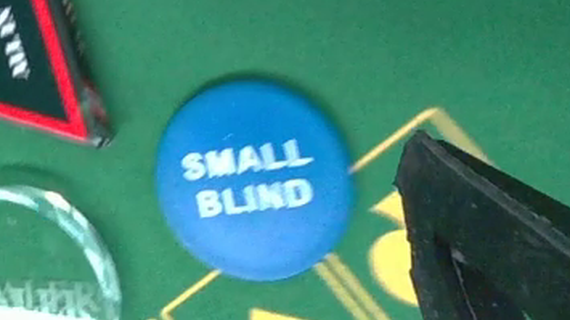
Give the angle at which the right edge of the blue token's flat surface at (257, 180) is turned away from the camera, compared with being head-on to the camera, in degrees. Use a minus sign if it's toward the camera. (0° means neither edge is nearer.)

-7

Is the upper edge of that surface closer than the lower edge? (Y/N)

Y

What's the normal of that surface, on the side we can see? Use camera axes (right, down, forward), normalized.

(-0.08, 0.24, -0.97)

